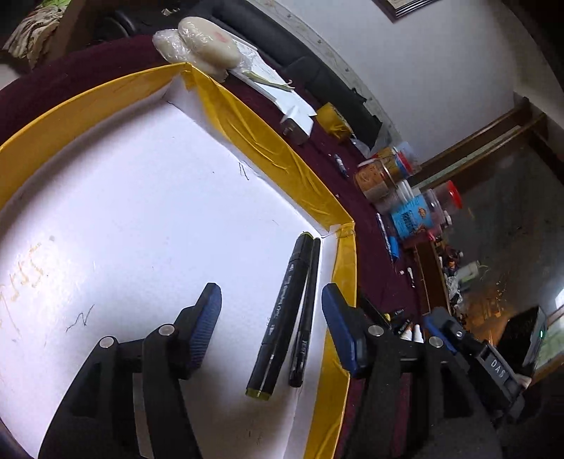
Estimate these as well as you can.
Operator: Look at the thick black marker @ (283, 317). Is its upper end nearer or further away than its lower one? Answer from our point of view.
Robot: further away
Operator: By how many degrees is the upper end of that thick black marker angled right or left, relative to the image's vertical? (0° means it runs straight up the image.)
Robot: 17 degrees right
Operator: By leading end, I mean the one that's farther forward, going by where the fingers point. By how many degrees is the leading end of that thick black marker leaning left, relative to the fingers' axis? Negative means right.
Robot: -19
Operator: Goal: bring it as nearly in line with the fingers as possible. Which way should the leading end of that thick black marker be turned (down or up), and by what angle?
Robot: turn it 28 degrees down
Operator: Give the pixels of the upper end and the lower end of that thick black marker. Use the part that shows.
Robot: (307, 233) and (256, 398)
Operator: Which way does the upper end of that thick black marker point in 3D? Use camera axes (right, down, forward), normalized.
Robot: (0.25, -0.64, 0.73)
